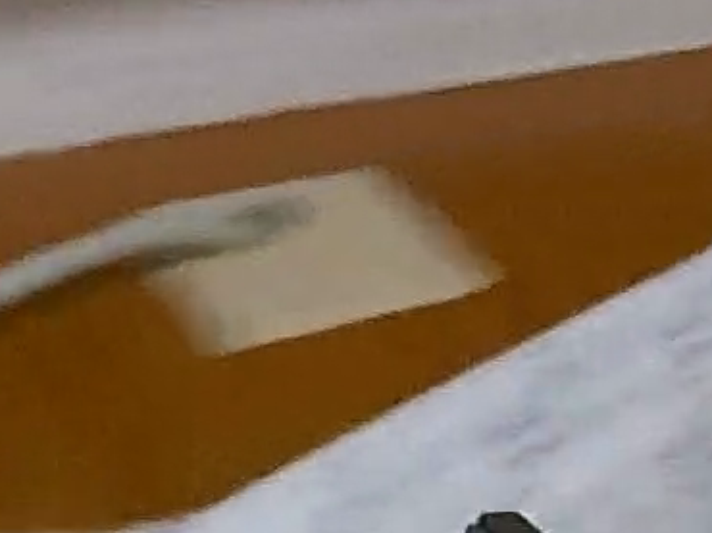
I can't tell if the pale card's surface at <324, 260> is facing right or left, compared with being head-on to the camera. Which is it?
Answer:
Right
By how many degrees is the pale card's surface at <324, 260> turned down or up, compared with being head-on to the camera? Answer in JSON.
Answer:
{"direction": "up", "degrees": 56}
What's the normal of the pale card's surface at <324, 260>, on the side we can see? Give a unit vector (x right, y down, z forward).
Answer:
(0.14, -0.82, -0.55)
